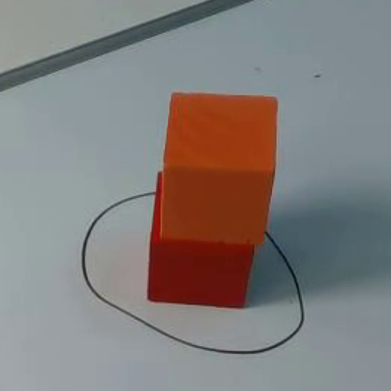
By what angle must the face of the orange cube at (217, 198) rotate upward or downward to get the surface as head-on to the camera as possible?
Turn it 44° upward.
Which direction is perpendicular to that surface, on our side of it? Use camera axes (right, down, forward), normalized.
(-0.05, 0.70, -0.72)
